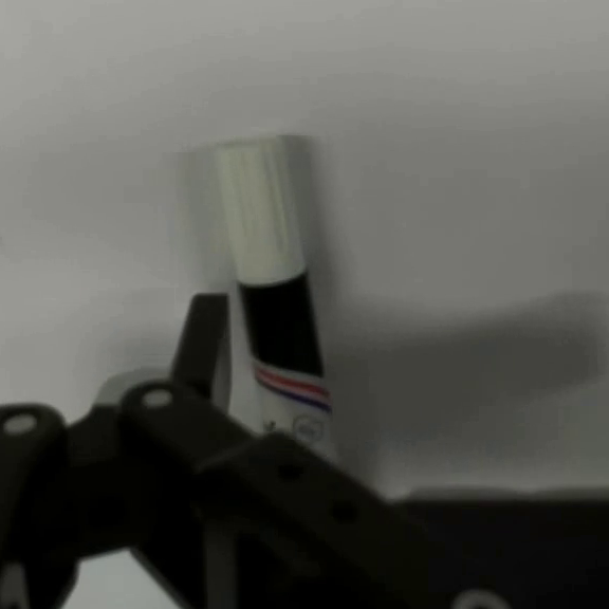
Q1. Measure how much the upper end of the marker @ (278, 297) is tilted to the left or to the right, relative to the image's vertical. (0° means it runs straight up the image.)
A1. Left by 9 degrees.

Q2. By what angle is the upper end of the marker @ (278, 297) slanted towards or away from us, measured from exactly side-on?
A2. Towards by 8 degrees.

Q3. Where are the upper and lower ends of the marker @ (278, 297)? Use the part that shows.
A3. (251, 138) and (305, 462)

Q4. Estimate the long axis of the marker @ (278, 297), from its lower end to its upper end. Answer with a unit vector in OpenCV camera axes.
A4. (-0.16, -0.98, -0.15)

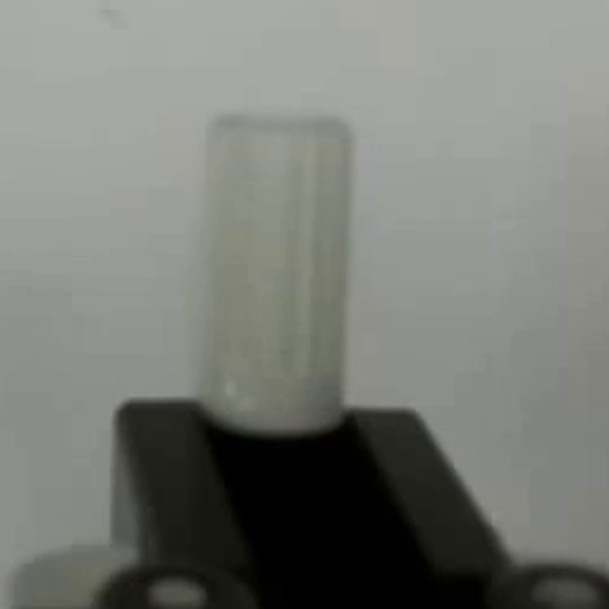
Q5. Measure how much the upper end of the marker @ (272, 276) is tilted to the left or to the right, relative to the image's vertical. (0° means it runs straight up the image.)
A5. Right by 1 degree.

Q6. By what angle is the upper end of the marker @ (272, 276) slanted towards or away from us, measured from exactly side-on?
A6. 0 degrees.

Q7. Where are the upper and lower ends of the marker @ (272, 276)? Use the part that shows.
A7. (276, 116) and (269, 436)

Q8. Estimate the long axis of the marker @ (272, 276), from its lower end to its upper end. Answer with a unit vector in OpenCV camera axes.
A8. (0.02, -1.00, -0.02)

